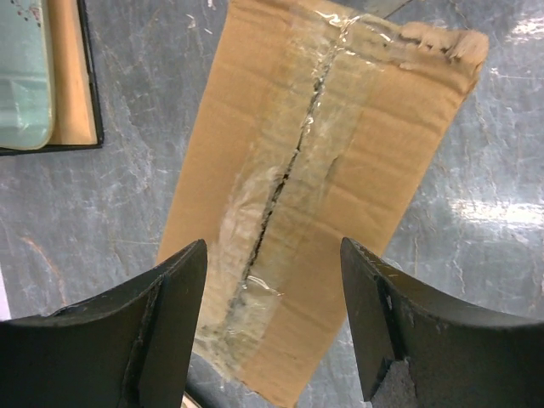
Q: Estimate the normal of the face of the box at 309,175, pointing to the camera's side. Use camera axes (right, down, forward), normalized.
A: x=-0.33, y=0.22, z=-0.92
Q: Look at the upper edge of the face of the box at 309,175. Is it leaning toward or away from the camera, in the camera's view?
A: toward the camera
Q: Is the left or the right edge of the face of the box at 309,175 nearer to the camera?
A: the right edge
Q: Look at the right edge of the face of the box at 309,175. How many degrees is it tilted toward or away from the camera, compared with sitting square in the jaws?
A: toward the camera by 19 degrees
